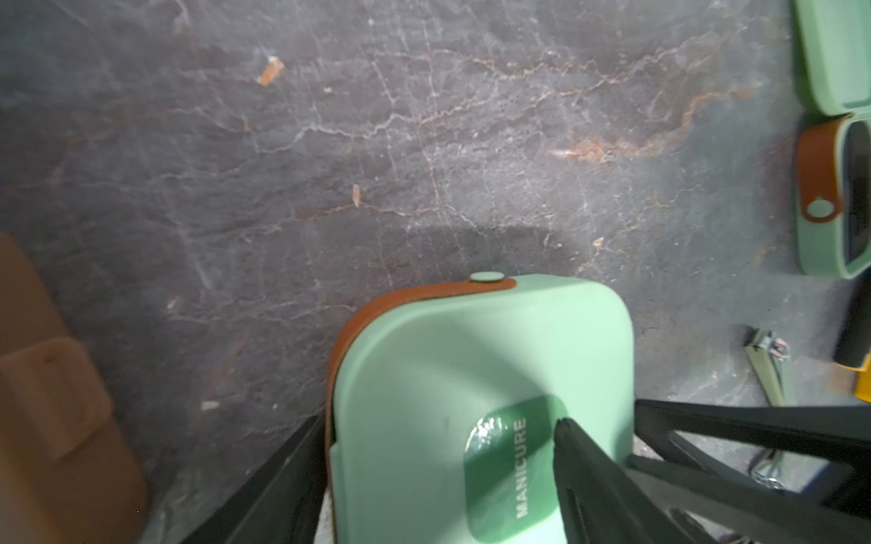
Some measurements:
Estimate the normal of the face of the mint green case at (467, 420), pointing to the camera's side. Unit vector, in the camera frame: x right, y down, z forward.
(0.37, 0.03, -0.93)
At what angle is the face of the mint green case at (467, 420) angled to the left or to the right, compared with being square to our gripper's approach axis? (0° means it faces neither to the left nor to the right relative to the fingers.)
25 degrees right
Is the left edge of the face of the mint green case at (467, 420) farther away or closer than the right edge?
closer
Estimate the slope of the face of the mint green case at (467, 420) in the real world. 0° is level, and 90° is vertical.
2 degrees
